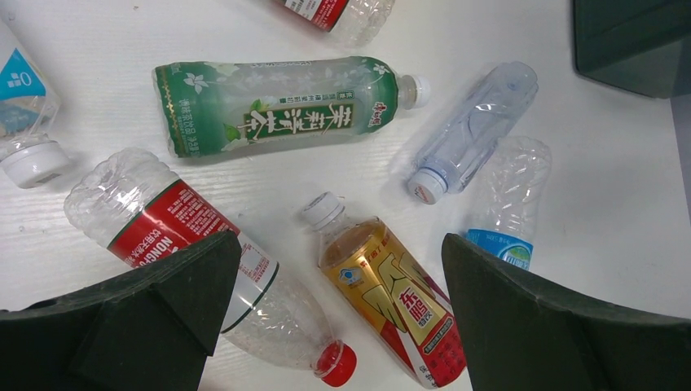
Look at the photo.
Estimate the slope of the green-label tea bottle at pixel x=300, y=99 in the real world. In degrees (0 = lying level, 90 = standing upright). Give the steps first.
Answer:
Ends: right x=430, y=87; left x=161, y=114
Axis, left to right (right, down, forward): x=0.90, y=-0.20, z=0.39
Up: x=0.39, y=-0.07, z=-0.92
Result: 0°.
